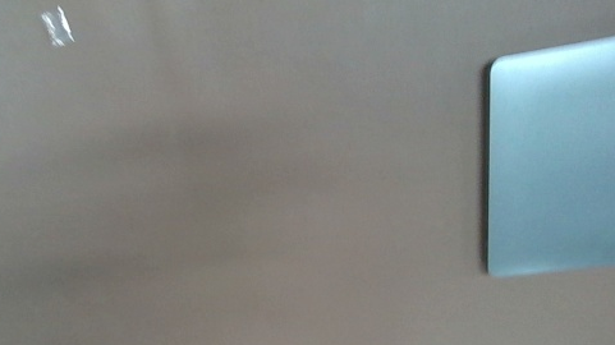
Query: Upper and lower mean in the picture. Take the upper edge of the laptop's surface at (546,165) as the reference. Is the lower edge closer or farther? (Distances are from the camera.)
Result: farther
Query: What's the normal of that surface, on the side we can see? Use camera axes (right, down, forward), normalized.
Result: (0.07, 0.24, -0.97)
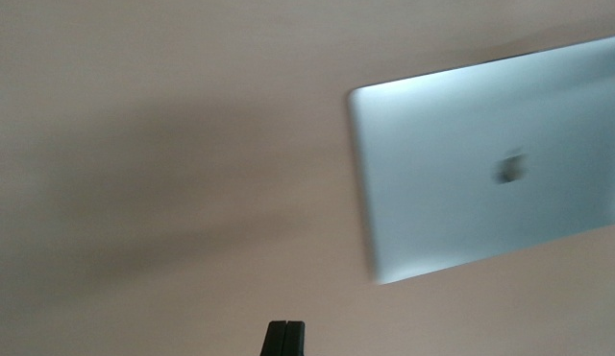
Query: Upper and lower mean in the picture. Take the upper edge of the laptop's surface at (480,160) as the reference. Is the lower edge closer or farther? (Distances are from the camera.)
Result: farther
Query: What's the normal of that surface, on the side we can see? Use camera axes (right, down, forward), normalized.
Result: (0.17, 0.31, -0.94)
